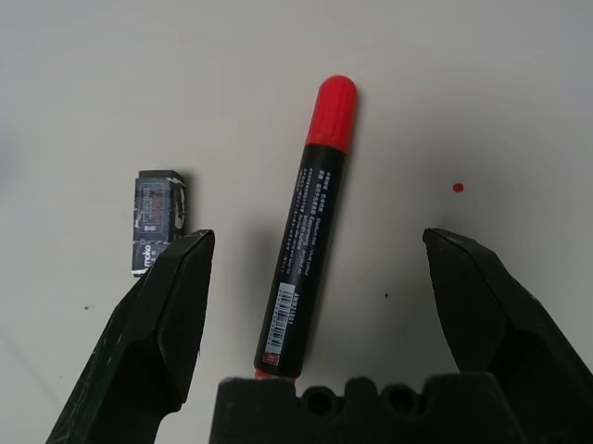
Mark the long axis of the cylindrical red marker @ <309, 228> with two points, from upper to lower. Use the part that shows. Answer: <343, 76> and <274, 380>
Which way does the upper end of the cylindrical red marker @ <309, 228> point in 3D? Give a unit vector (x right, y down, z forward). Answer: x=0.23, y=-0.97, z=0.08
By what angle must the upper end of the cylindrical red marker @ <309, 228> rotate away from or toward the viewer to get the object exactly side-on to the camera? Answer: turn it 5 degrees toward the viewer
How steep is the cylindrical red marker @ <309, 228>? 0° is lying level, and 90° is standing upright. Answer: 1 degree
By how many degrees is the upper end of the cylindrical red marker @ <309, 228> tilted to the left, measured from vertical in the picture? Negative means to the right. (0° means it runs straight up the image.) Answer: -13
